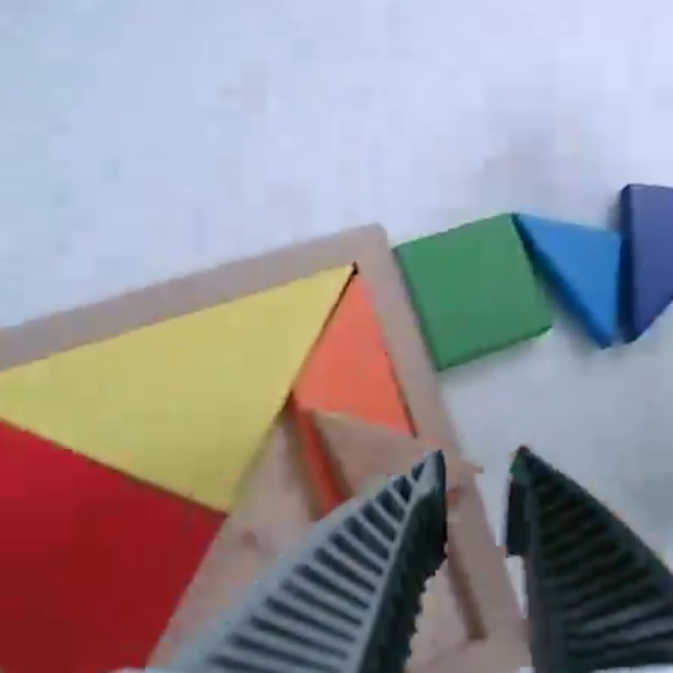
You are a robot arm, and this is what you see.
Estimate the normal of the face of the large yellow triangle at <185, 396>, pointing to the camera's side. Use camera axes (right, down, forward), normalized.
(0.05, -0.20, -0.98)

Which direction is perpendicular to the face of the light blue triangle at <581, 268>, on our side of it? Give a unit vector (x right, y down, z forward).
(0.03, -0.20, -0.98)

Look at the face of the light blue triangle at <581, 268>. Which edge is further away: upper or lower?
Upper

